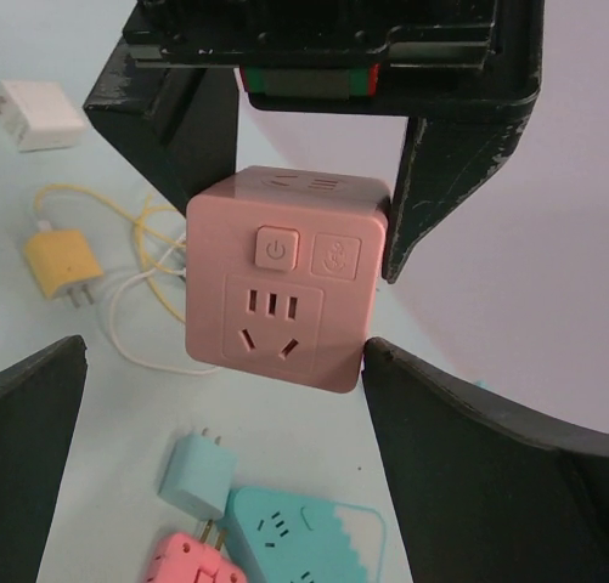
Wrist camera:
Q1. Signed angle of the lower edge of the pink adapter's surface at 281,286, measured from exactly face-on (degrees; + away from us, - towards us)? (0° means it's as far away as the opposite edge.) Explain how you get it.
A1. Normal (right, down, forward): (-0.22, 0.34, -0.92)
Result: 20

